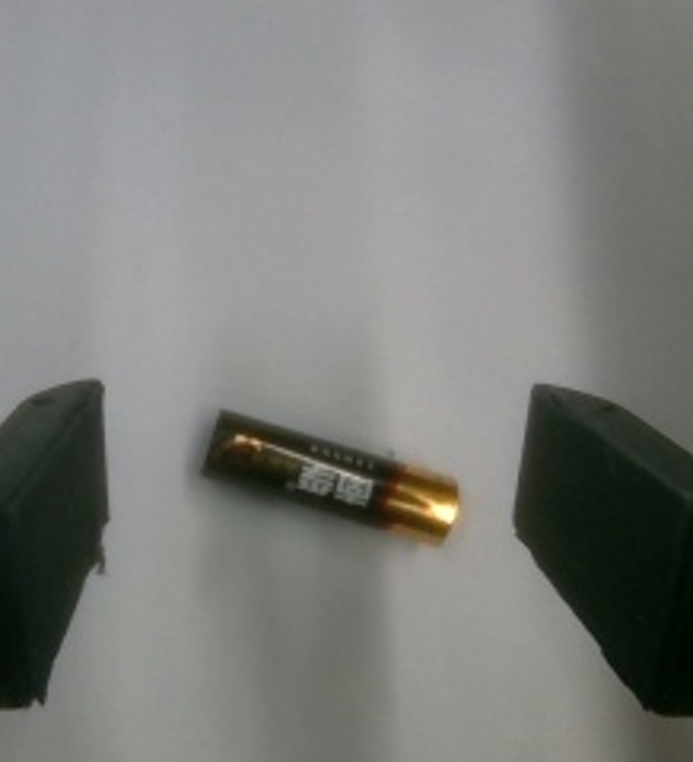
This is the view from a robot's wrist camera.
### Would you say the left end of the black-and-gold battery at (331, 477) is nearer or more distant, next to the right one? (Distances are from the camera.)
nearer

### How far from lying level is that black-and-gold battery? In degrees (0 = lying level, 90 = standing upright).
3°

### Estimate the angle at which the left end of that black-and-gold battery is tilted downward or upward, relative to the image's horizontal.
17° up

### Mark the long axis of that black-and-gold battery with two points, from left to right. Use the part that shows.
(210, 439) and (458, 516)

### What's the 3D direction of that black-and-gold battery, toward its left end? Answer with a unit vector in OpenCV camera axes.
[-0.93, -0.30, -0.20]

